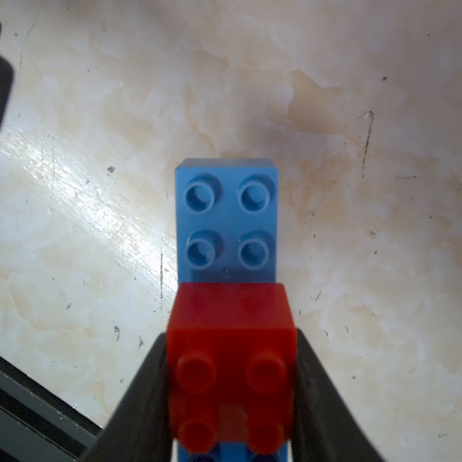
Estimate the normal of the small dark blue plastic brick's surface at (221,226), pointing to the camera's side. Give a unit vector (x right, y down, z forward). [0.01, 0.23, -0.97]
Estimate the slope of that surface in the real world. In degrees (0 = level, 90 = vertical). 7°
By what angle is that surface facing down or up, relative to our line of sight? 12° down
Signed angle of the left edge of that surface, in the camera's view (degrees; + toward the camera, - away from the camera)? -1
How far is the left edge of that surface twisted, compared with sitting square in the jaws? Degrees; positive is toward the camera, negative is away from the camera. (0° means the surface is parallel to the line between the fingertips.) 1
